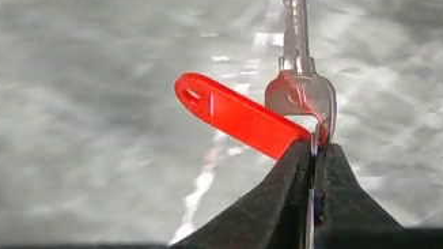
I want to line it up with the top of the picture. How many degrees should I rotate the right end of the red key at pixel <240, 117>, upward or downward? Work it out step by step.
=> Ends: right <305, 150>; left <174, 84>
Result: Turn it 27 degrees upward
